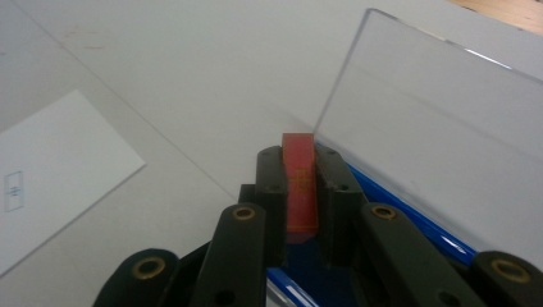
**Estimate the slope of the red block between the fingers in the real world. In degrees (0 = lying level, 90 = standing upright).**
6 deg

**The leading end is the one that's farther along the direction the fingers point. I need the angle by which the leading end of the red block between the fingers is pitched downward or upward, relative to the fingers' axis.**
47 deg upward

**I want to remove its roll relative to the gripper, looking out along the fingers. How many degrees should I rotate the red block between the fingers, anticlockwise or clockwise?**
Turn it 1 deg clockwise

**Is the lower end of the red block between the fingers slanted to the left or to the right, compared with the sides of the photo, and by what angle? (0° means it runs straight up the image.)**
3 deg to the right

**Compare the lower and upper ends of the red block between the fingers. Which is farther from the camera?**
The upper end

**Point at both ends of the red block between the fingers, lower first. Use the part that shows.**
(304, 242) and (298, 133)

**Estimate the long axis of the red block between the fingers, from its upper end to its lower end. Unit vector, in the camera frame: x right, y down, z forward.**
[0.01, 0.91, -0.42]

